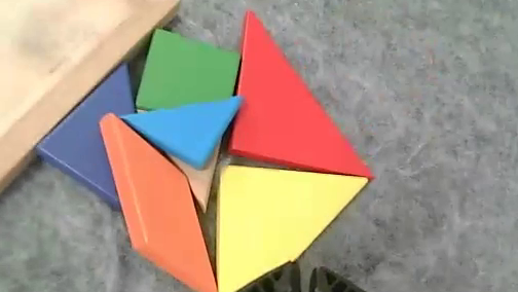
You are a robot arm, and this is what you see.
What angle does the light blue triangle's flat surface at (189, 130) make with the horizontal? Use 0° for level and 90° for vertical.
1°

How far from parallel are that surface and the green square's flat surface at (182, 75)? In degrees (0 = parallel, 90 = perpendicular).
2°

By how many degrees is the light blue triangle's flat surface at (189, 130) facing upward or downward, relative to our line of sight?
19° up

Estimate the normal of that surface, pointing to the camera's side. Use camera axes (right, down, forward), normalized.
[0.21, -0.30, -0.93]

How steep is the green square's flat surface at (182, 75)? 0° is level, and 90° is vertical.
1°

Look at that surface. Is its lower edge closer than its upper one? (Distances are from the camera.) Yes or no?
yes

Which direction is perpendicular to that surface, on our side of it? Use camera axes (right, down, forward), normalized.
[0.24, -0.31, -0.92]

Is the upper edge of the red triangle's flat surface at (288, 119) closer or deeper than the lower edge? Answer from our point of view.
deeper

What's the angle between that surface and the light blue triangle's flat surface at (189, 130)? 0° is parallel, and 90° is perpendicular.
1°

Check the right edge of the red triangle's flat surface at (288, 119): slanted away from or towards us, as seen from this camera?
away

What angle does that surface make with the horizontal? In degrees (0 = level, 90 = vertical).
2°

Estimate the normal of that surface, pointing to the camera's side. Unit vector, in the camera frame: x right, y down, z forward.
[0.23, -0.28, -0.93]

